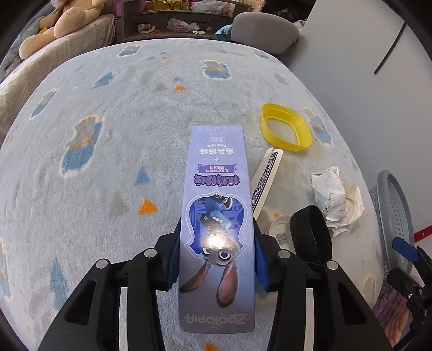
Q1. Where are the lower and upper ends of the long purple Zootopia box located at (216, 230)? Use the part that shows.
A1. (213, 333) and (219, 125)

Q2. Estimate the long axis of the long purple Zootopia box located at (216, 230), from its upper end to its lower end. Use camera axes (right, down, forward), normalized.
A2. x=-0.03, y=0.85, z=-0.52

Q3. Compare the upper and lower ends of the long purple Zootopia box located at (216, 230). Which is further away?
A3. The upper end.

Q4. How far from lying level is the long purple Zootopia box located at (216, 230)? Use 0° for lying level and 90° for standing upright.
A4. 2°.

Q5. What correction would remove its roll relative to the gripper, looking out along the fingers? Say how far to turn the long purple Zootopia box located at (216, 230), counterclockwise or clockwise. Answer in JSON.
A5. {"turn": "counterclockwise", "degrees": 2}

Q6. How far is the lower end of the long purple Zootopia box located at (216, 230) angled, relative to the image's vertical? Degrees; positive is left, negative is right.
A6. 2

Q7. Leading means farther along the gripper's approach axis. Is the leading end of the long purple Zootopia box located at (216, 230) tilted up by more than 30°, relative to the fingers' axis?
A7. Yes.

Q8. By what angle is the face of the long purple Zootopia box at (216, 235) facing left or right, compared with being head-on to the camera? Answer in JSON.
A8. {"direction": "left", "degrees": 1}

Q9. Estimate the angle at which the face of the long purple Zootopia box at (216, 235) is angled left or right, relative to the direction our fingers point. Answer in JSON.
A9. {"direction": "left", "degrees": 2}

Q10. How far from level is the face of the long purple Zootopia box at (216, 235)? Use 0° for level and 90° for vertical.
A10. 12°.

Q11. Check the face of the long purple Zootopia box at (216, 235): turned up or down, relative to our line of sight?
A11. Up.

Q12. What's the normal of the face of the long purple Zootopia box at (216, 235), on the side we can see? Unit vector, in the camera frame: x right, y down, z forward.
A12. x=-0.02, y=-0.52, z=-0.85

